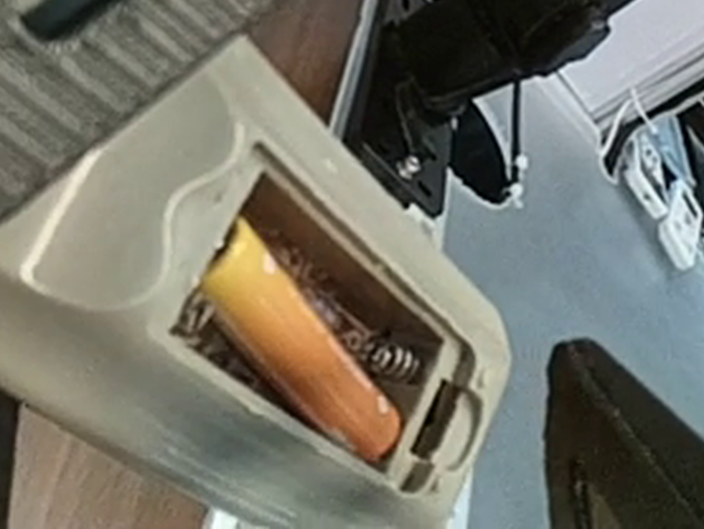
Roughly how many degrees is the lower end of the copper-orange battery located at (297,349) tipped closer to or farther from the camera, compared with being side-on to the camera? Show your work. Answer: Ends: lower (387,453); upper (210,241)
Axis, upper to lower (right, down, forward): [0.50, 0.69, 0.52]
Result: 35 deg farther
